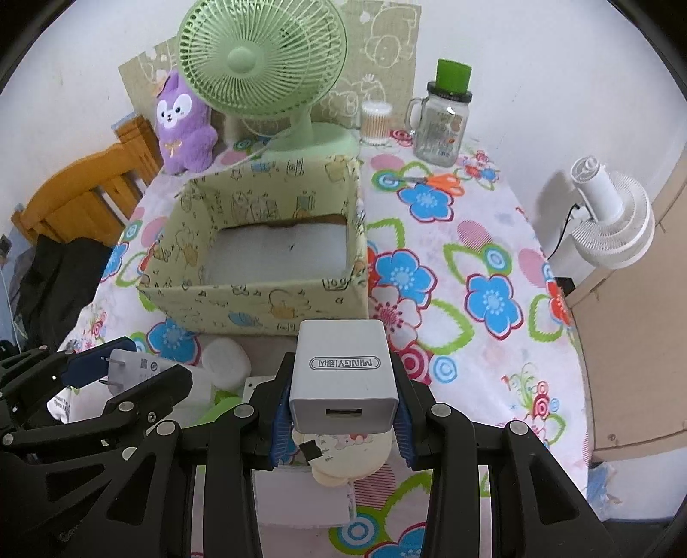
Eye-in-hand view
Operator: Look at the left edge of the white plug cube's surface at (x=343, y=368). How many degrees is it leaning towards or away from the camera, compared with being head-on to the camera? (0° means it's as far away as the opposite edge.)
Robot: 1° towards
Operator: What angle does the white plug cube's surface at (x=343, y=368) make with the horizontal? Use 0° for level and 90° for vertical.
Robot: 24°
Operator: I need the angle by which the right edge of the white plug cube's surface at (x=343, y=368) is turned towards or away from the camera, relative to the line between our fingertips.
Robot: 0°
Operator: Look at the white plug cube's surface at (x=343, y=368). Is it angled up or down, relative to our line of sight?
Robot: up
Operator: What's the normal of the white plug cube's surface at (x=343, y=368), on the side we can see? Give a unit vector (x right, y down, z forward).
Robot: x=0.01, y=-0.83, z=-0.56
